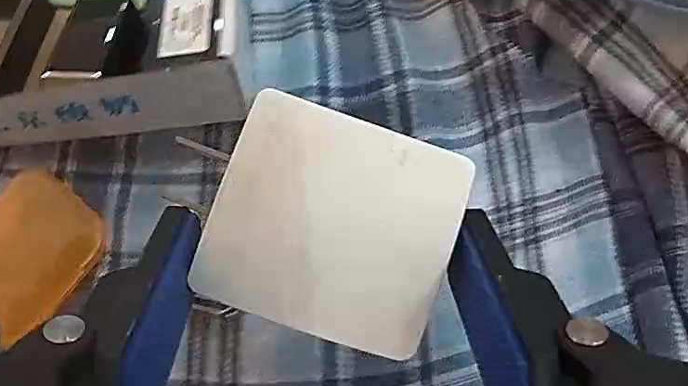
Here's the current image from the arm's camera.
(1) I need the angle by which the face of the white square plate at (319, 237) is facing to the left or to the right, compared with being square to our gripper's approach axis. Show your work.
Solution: Normal (right, down, forward): (0.00, -0.16, -0.99)
Fingers: (-0.04, -0.45, 0.89)
Result: 3° to the left.
